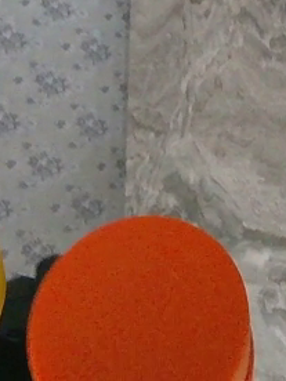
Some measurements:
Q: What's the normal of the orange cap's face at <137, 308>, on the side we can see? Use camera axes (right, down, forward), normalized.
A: [-0.09, -0.46, -0.88]
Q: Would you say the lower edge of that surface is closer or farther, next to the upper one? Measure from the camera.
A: Closer
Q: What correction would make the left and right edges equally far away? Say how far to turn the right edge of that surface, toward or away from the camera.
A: Turn it 6° away from the camera
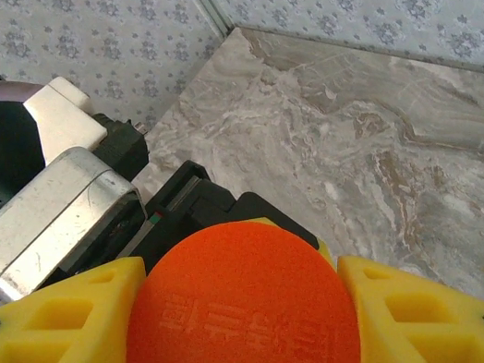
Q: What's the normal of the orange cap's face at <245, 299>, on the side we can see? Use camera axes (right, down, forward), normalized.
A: [0.00, -0.48, -0.88]
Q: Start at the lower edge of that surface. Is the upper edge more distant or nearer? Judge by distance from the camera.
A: More distant
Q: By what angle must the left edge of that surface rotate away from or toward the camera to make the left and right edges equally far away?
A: Turn it 1° away from the camera
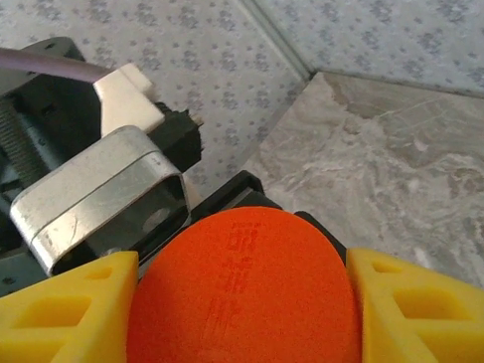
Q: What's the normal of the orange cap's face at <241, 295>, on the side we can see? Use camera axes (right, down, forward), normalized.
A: [-0.18, -0.65, -0.74]
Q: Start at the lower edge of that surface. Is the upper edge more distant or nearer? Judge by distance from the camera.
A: More distant
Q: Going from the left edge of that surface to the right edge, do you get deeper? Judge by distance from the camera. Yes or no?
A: No
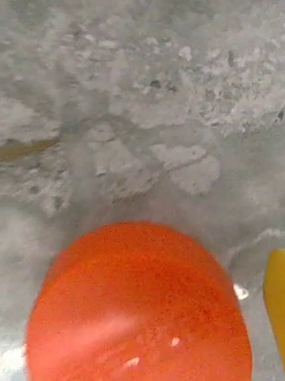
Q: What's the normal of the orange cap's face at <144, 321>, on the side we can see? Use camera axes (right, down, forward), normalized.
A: [0.04, 0.23, -0.97]
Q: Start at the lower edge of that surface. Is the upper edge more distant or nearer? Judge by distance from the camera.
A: Nearer
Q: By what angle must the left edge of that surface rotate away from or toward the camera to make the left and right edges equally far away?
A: Turn it 3° away from the camera
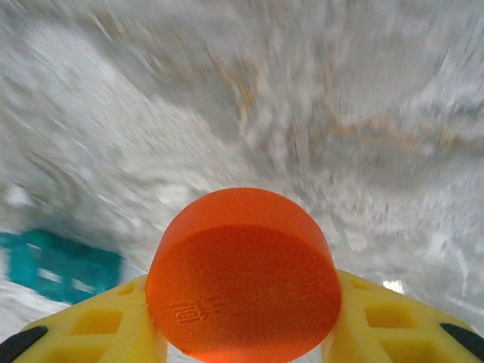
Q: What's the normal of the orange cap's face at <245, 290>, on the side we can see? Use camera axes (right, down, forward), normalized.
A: [0.02, 0.37, -0.93]
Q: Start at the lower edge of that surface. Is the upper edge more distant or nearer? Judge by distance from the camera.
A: Nearer
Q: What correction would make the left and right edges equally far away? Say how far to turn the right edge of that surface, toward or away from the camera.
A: Turn it 2° toward the camera
